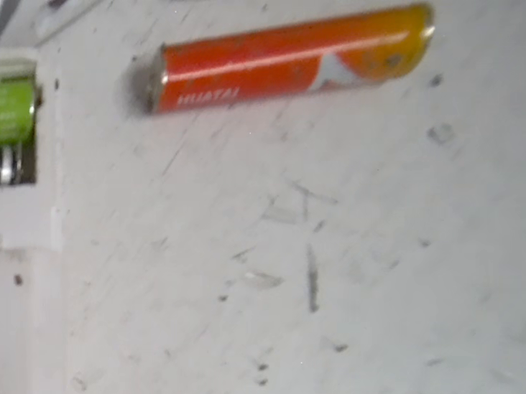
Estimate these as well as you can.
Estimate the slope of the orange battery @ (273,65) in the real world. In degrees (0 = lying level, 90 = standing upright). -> 1 deg.
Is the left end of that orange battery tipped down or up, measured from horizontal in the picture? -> Down.
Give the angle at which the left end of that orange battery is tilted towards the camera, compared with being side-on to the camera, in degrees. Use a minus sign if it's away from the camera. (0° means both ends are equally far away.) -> 22
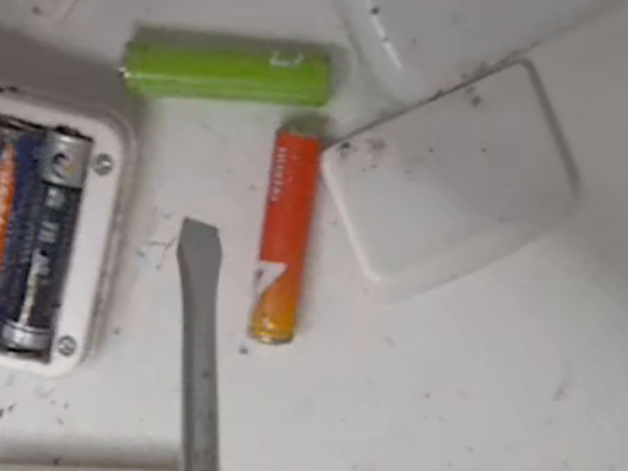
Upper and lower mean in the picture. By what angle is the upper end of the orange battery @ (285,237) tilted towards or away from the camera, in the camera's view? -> 0 deg.
